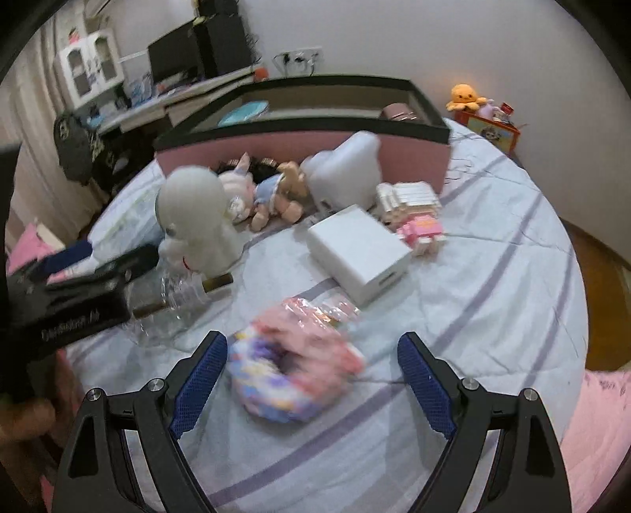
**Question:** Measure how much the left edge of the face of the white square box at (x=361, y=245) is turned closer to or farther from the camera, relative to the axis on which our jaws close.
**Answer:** 6 degrees farther from the camera

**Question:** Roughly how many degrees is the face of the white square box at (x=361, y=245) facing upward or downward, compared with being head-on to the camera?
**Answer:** 41 degrees upward

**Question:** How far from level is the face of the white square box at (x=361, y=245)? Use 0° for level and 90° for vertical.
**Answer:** 0 degrees

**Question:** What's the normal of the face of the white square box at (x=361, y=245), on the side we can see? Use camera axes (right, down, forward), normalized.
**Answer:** x=-0.08, y=-0.62, z=-0.78

